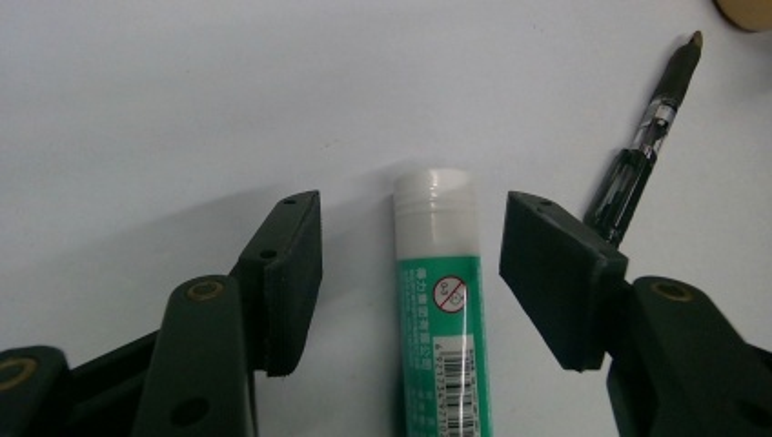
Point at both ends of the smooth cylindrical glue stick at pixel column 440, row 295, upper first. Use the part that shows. column 435, row 169 and column 446, row 436
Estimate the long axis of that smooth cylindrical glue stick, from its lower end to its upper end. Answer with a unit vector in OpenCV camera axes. (-0.02, -0.99, 0.14)
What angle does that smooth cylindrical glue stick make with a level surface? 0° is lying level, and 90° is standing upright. 1°
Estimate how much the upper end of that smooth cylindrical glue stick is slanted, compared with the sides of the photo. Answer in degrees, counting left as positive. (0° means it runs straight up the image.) 2
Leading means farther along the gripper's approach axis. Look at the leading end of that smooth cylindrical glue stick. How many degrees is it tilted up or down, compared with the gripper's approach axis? Up by 64°
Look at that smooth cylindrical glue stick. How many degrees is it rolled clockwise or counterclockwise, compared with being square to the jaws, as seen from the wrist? Counterclockwise by 2°
